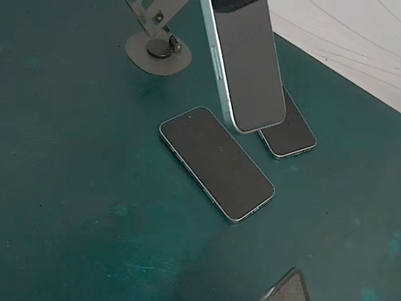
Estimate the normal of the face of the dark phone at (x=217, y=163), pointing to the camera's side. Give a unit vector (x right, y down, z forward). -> x=0.14, y=-0.59, z=-0.79
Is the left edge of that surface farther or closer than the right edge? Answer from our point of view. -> Closer
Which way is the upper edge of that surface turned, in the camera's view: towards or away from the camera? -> Away
